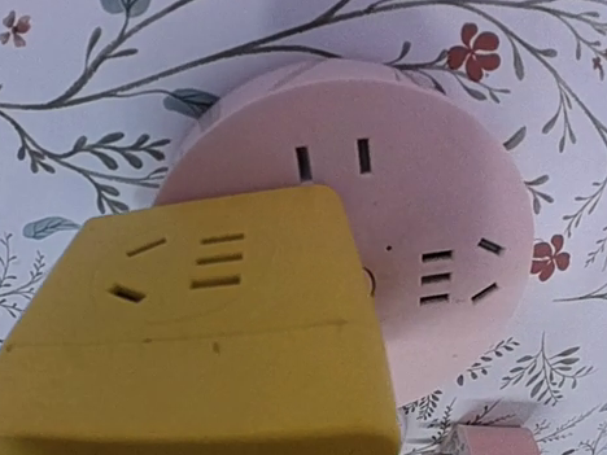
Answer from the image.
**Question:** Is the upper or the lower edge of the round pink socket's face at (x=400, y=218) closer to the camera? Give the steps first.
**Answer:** Normal (right, down, forward): [0.07, 0.45, -0.89]
Result: The upper edge.

